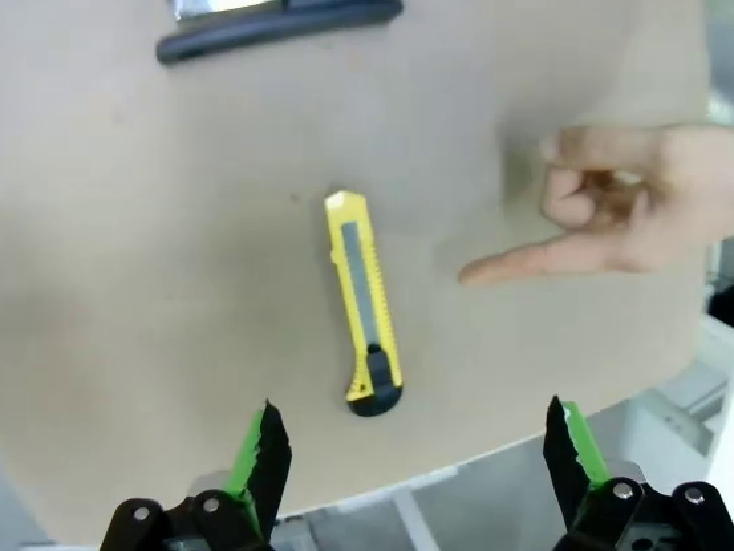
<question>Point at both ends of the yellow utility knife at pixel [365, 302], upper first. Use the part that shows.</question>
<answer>[347, 189] and [385, 414]</answer>
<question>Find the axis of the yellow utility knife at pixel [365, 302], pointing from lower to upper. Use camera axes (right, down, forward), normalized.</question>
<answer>x=-0.15, y=-0.94, z=-0.29</answer>
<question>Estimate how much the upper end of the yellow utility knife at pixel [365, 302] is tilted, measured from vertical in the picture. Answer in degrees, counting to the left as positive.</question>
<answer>10</answer>
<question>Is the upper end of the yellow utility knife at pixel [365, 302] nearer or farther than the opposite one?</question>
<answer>nearer</answer>
